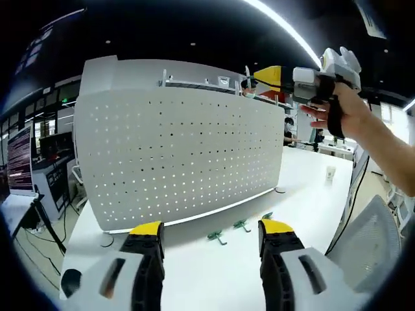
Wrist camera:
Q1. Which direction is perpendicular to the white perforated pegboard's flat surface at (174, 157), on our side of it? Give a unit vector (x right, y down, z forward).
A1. (0.46, 0.20, -0.86)

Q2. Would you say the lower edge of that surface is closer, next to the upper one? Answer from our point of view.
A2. No.

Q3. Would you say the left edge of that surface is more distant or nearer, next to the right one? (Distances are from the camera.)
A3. Nearer.

